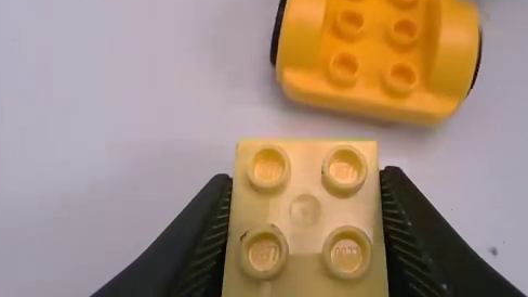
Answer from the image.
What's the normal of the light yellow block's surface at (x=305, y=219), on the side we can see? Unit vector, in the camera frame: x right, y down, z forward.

(-0.07, -0.33, -0.94)

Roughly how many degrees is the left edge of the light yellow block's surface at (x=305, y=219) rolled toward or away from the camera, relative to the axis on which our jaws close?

1 degree toward

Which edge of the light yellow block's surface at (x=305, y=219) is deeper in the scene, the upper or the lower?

Upper

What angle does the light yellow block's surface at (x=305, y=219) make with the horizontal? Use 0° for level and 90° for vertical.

3 degrees

